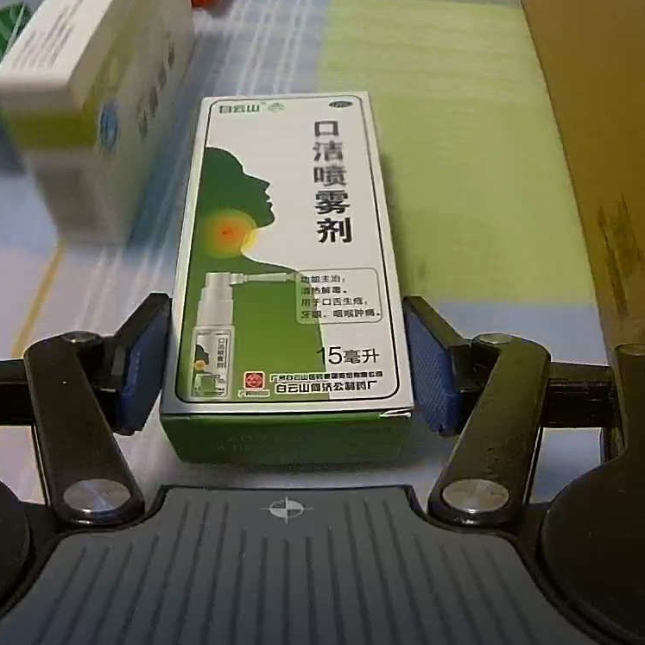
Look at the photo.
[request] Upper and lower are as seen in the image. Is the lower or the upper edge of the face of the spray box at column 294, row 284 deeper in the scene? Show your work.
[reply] Normal (right, down, forward): x=0.01, y=-0.52, z=-0.85
Result: Upper
